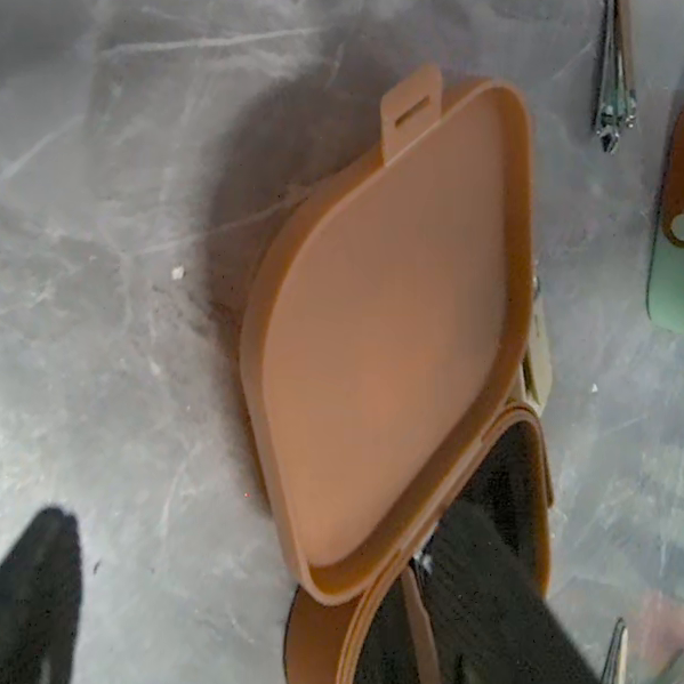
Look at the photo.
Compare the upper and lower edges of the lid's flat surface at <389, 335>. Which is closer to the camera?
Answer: The upper edge
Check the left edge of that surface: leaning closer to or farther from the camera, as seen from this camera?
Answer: Closer to the camera
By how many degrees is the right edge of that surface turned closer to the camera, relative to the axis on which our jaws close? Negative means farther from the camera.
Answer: -45
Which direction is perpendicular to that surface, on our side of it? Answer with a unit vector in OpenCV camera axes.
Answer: x=0.76, y=0.36, z=-0.54
